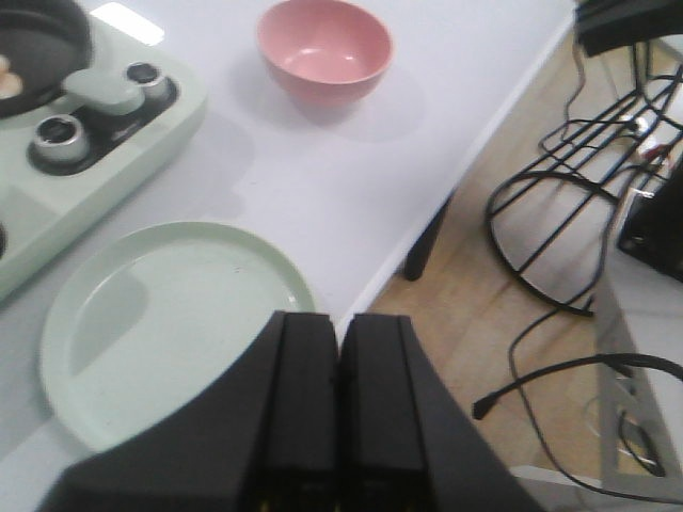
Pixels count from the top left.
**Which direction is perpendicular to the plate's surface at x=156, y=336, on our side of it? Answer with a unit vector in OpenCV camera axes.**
[0.15, -0.51, -0.85]

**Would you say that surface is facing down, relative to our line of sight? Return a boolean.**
false

